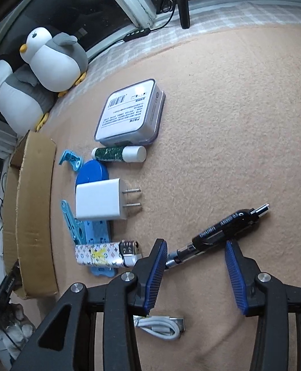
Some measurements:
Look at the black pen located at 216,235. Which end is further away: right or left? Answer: left
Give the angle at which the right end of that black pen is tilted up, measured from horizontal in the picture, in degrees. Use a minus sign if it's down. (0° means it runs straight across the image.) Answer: 30
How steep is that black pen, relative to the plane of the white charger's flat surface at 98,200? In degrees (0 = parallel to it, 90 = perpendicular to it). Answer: 19°
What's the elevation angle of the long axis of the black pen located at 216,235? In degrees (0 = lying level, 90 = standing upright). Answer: 2°
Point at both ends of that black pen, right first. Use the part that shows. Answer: 268,203 and 163,265
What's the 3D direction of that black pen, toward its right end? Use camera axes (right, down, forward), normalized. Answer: x=0.75, y=-0.56, z=-0.36
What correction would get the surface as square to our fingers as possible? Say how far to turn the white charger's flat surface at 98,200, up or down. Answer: turn it down by 23°
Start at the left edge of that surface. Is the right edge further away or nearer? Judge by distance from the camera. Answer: nearer
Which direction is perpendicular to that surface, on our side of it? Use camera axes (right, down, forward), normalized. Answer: x=-0.19, y=-0.21, z=-0.96
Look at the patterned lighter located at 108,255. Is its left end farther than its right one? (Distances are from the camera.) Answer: yes
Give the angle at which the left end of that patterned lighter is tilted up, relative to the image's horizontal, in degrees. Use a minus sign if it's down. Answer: -5
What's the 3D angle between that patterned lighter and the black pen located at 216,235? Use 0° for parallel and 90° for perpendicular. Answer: 20°
